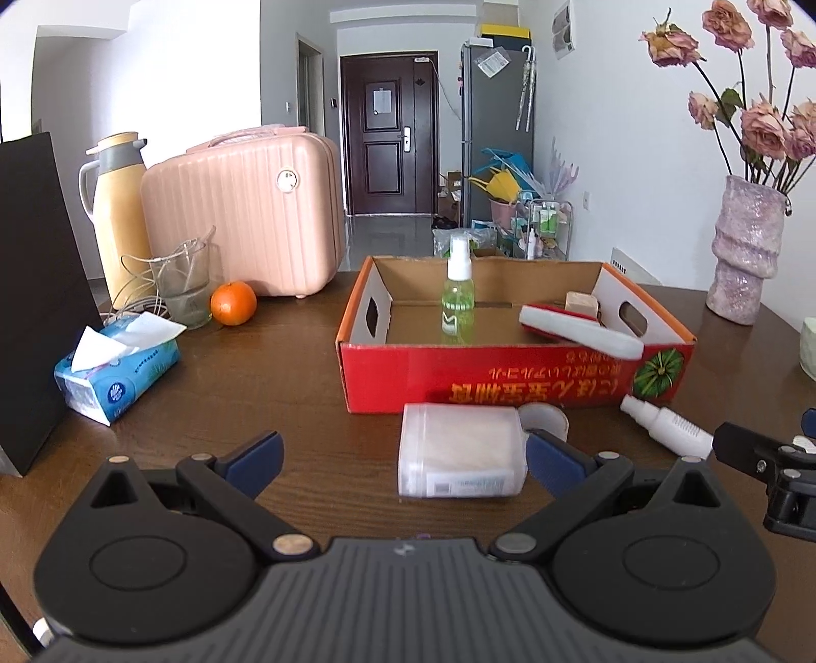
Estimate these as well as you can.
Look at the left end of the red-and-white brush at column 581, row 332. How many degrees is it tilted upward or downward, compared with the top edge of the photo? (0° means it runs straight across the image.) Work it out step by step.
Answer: Ends: left column 520, row 312; right column 642, row 354
Result: Upward by 19°.
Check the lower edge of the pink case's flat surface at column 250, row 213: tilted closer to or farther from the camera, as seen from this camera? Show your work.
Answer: Normal (right, down, forward): [-0.02, 0.49, -0.87]
Result: Farther from the camera.
